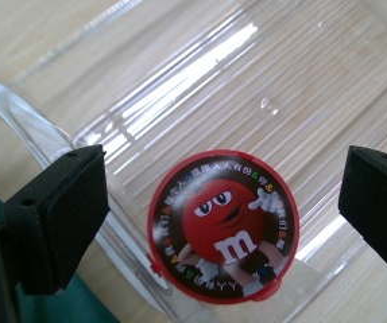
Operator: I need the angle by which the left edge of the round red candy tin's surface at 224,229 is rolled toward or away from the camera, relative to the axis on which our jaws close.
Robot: 0 degrees.
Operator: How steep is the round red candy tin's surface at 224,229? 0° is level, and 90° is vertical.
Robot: 3 degrees.
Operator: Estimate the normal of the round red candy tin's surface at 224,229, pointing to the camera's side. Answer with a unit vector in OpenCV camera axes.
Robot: x=-0.04, y=-0.22, z=-0.97
